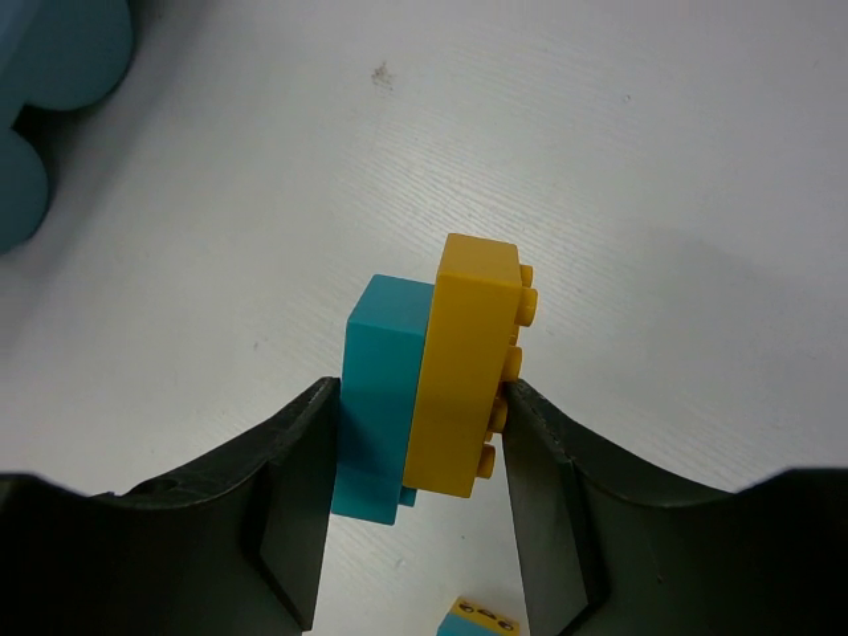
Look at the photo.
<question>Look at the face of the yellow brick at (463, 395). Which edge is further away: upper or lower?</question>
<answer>the lower edge</answer>
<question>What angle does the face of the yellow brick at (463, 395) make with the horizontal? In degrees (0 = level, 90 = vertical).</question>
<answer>34 degrees</answer>
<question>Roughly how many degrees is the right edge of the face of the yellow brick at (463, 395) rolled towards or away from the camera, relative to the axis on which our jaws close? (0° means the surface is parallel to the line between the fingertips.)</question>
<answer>6 degrees towards the camera</answer>
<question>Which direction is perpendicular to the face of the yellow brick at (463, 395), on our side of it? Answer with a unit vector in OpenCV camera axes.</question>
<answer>[-0.10, 0.39, -0.91]</answer>
